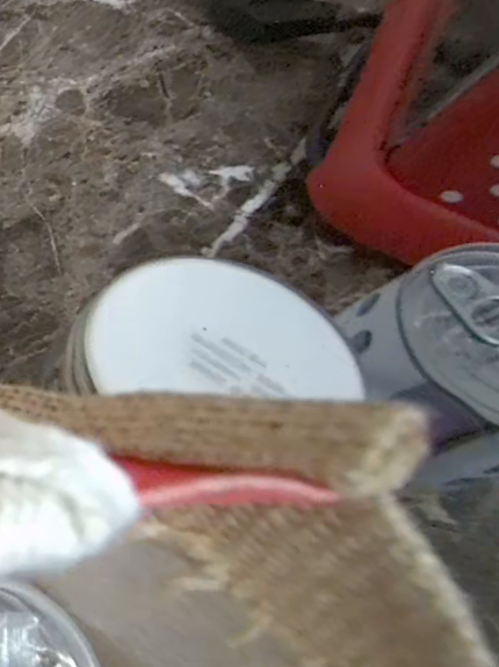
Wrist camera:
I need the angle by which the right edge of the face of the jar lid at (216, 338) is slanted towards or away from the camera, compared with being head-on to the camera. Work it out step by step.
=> Normal (right, down, forward): x=0.48, y=-0.43, z=-0.76
Result: 31° away.
